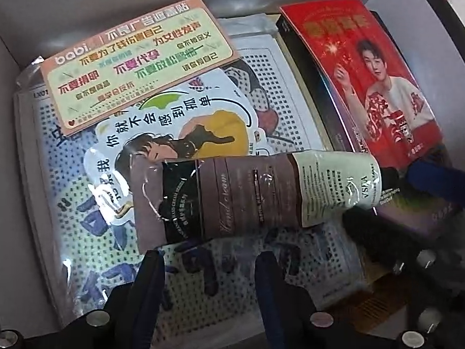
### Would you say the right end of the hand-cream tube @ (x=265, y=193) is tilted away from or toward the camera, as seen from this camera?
Away from the camera.

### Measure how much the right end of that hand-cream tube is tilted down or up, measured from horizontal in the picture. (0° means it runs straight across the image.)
Up by 8°.

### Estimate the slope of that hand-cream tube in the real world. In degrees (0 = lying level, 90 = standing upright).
7°.

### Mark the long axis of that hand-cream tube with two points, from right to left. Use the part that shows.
(x=397, y=175) and (x=132, y=210)

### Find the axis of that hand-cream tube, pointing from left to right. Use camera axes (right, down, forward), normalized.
x=0.98, y=-0.12, z=0.14

